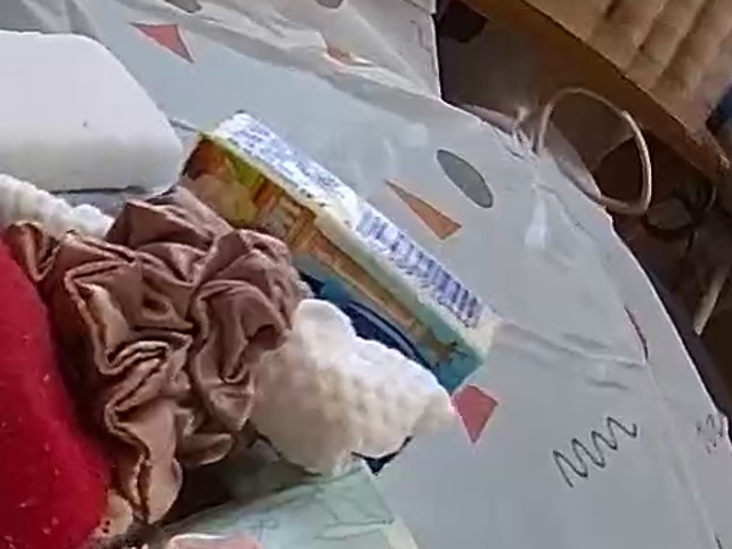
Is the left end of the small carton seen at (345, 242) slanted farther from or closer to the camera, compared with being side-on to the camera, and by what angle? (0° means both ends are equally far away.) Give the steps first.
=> Ends: left (200, 130); right (479, 367)
Axis, right to left (right, down, forward): (-0.77, -0.63, 0.01)
Result: farther from the camera by 3 deg
